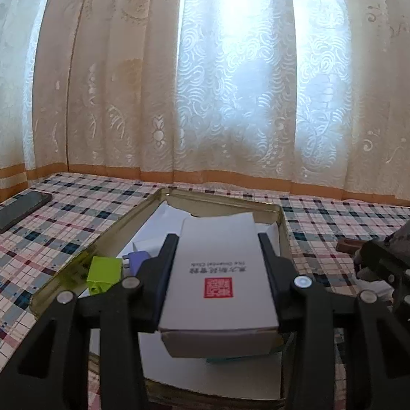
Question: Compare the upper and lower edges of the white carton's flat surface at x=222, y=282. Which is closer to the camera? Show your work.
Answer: Normal (right, down, forward): x=-0.08, y=-0.88, z=-0.46
Result: Lower.

